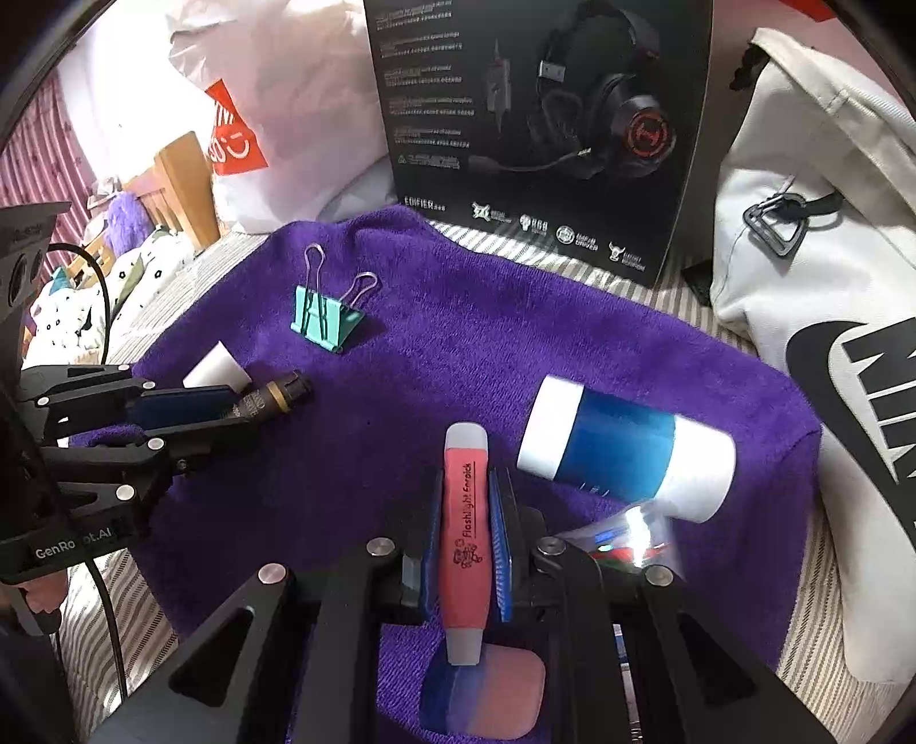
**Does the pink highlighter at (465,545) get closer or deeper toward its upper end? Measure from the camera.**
deeper

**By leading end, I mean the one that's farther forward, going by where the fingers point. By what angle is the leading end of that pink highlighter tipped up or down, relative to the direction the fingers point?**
31° up

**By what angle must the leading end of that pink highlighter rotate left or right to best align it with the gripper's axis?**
turn it 1° left

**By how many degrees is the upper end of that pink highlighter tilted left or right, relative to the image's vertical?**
1° right

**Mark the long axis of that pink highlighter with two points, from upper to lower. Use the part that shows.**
(468,422) and (463,665)

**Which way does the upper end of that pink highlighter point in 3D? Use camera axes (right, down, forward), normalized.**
x=0.04, y=-0.69, z=0.73

